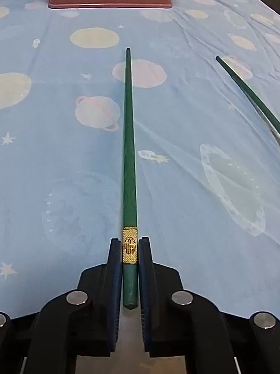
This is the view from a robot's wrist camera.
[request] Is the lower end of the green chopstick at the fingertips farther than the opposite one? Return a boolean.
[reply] False
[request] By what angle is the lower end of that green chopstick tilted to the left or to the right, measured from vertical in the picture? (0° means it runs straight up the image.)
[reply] 1° to the right
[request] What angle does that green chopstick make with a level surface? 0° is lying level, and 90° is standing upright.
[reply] 5°
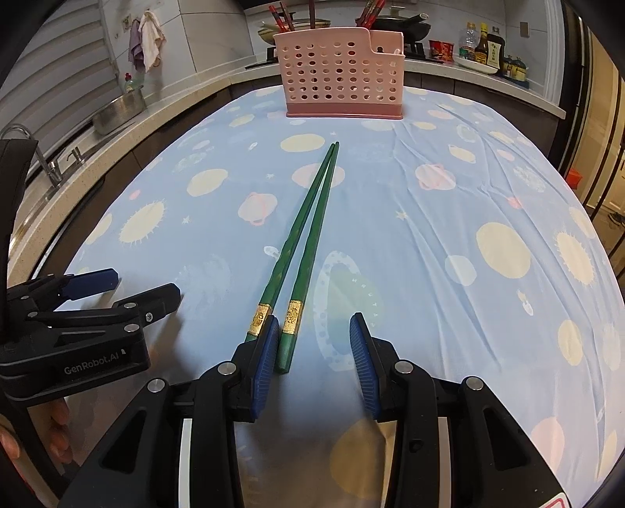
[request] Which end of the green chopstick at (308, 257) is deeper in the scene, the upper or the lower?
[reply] The upper end
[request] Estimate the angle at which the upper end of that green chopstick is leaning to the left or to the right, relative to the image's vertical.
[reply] 14° to the right
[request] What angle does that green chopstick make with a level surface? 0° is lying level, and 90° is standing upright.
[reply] 1°
